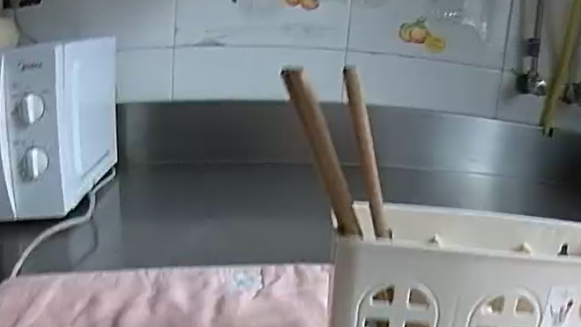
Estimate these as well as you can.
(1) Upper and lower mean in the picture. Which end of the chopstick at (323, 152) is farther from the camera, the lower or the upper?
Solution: lower
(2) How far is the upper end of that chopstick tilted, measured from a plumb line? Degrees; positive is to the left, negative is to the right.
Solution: 22
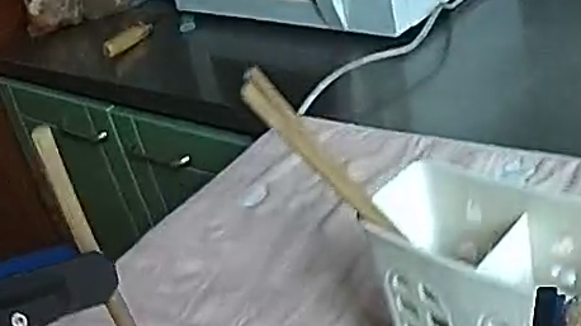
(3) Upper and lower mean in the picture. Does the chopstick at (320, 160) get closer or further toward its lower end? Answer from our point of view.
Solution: further
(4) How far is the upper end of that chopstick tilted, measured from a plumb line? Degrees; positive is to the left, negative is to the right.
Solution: 27
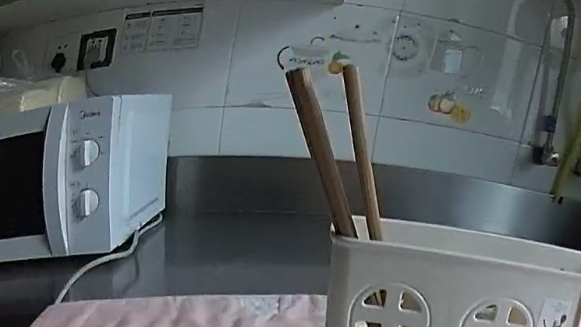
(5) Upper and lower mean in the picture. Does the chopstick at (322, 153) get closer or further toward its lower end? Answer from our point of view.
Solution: further
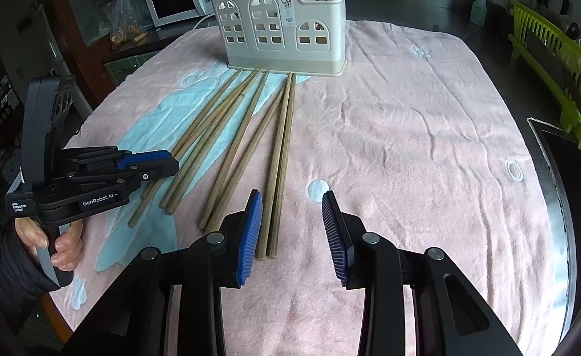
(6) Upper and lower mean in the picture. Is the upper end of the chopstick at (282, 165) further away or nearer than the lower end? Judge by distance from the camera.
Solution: further away
